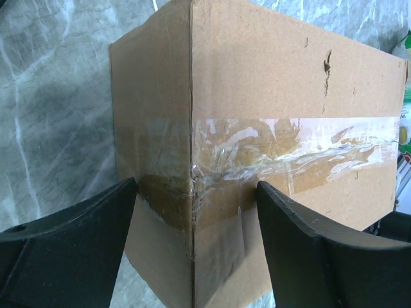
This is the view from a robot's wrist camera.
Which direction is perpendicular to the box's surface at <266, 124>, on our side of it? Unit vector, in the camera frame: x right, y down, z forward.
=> [0.60, 0.11, -0.79]
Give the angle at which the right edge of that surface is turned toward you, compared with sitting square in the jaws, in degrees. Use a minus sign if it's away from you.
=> -37
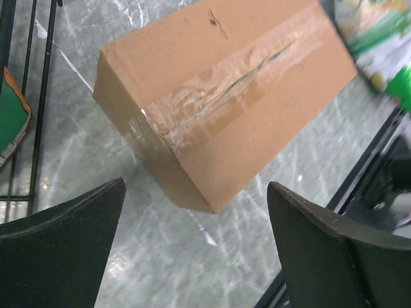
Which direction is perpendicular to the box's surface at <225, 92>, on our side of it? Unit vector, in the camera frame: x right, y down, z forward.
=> [0.44, -0.11, -0.89]
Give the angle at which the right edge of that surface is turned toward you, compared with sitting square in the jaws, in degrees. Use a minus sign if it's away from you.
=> -26
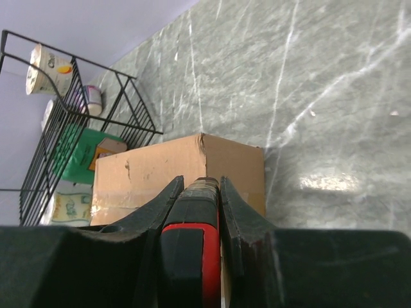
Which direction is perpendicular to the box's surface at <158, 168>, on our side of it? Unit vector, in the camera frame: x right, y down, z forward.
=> [-0.69, -0.04, -0.72]
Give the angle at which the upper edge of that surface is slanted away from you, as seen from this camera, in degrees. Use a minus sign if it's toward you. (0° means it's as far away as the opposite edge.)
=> 0
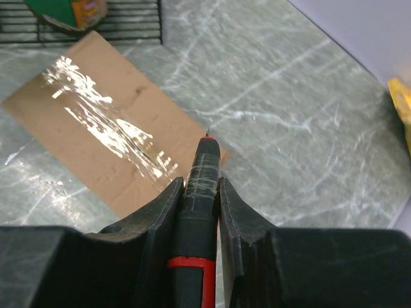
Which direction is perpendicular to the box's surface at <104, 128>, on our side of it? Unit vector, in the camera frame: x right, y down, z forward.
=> [0.14, -0.15, -0.98]
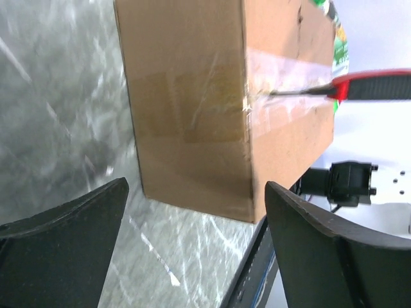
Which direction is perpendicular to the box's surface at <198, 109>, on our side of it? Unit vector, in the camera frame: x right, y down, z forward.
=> [-0.57, 0.23, -0.79]
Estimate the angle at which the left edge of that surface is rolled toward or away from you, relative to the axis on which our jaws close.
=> away from me by 34°
